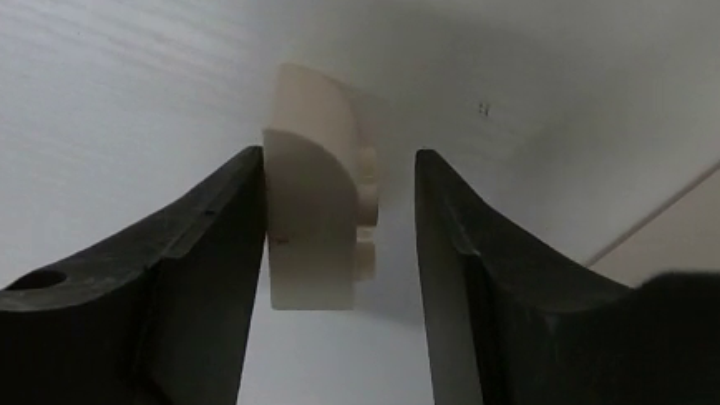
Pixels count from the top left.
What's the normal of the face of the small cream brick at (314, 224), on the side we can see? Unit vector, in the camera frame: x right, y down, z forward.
(0.07, 0.56, -0.83)
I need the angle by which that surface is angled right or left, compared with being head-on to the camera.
1 degree right
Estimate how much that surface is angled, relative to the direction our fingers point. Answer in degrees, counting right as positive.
5
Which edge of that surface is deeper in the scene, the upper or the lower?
Lower
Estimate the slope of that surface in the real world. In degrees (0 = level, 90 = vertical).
4 degrees
